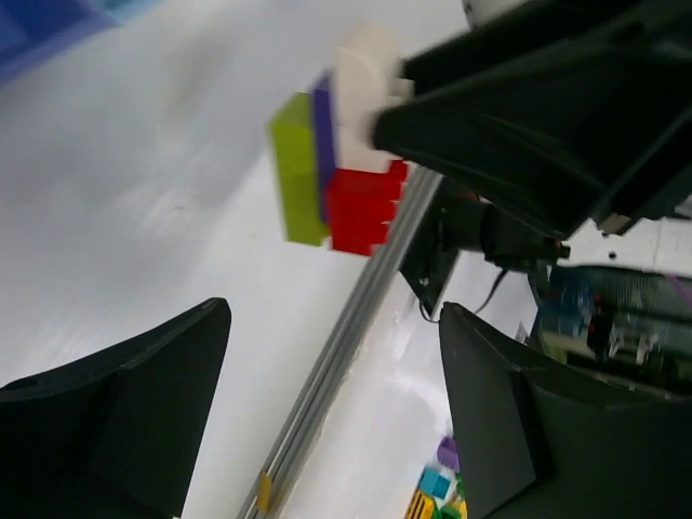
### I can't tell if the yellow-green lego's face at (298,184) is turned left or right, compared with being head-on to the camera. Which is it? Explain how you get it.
Normal (right, down, forward): (-0.31, 0.67, -0.67)
Result: Left.

